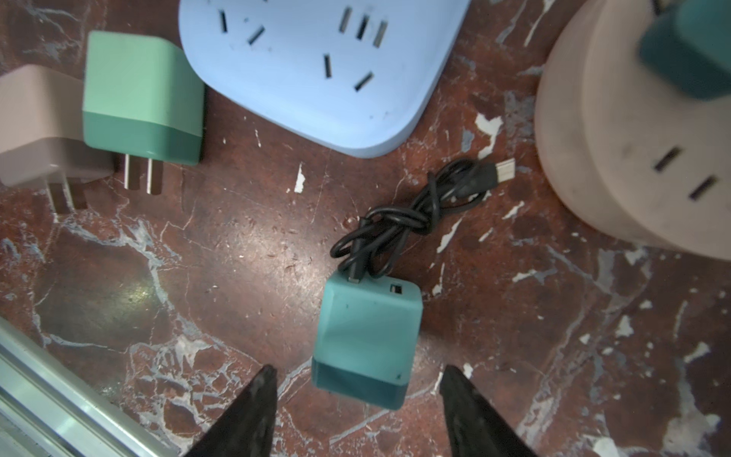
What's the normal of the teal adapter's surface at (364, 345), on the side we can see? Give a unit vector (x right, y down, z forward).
(-0.13, 0.09, -0.99)
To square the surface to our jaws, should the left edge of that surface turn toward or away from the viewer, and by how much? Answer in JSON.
{"turn": "toward", "degrees": 10}
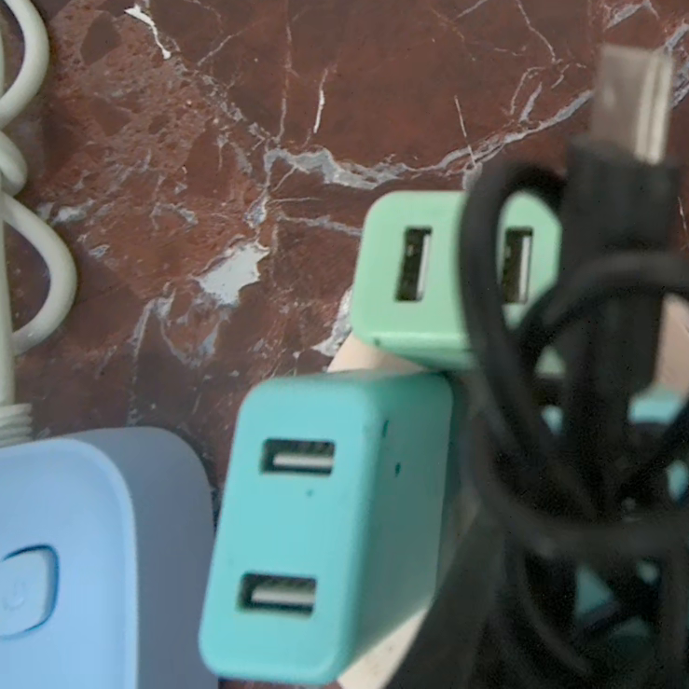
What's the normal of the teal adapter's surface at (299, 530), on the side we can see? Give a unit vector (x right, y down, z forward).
(-0.48, -0.04, -0.88)
